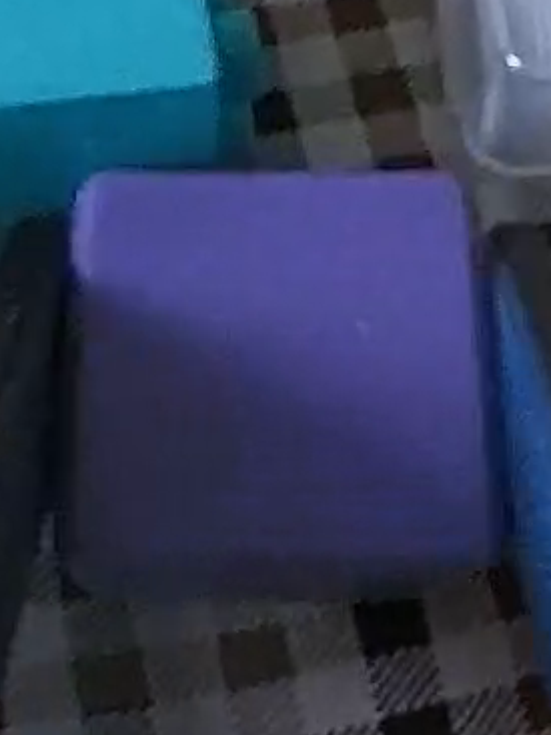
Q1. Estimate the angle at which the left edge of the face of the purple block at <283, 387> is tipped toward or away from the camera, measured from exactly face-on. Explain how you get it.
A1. Normal (right, down, forward): (0.01, -0.27, -0.96)
Result: toward the camera by 1°

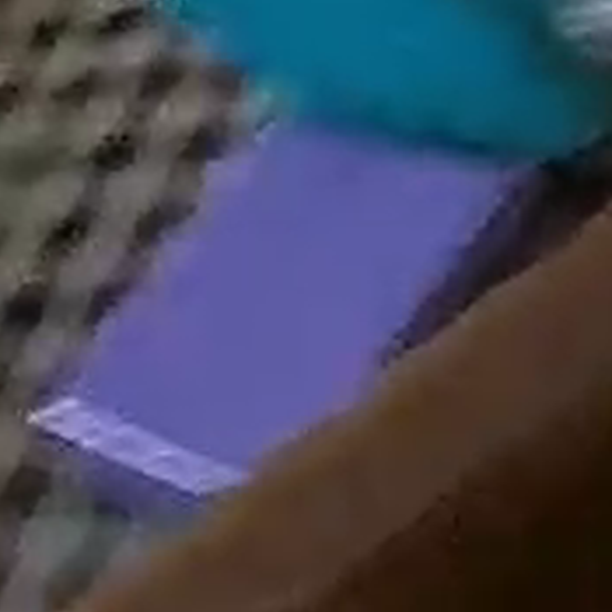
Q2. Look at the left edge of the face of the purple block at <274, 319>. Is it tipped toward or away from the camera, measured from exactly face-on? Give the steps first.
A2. Normal (right, down, forward): (-0.50, -0.63, -0.59)
Result: away from the camera

